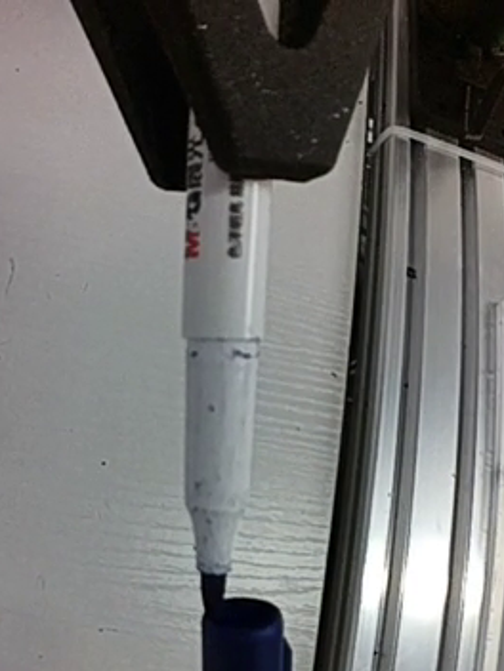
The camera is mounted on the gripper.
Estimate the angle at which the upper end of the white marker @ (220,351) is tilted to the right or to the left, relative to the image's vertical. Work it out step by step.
Ends: upper (231,127); lower (213,574)
Result: right by 2 deg

